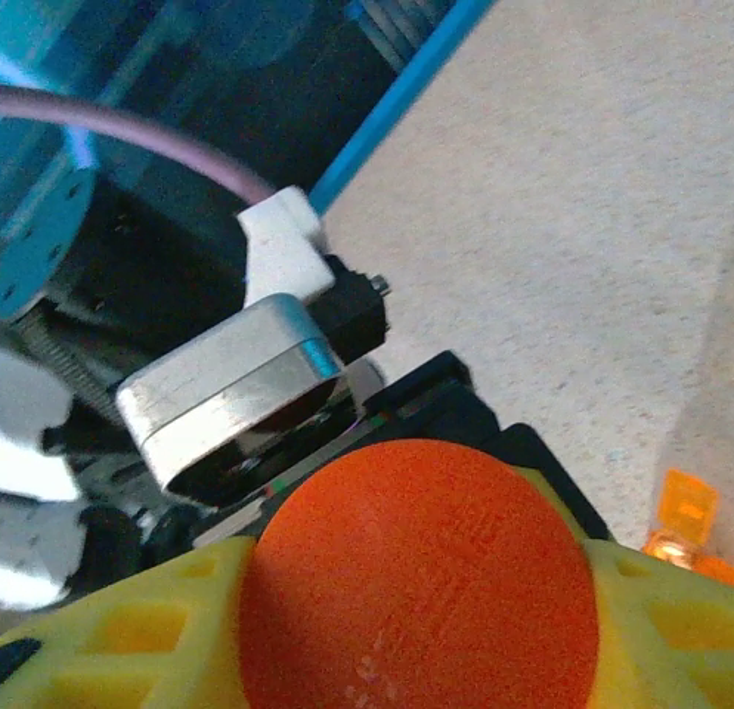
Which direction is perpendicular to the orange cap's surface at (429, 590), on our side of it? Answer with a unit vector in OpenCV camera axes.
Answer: x=-0.07, y=-0.50, z=-0.86
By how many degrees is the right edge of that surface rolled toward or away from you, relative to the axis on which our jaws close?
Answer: 0 deg
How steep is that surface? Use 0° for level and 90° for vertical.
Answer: 35 deg
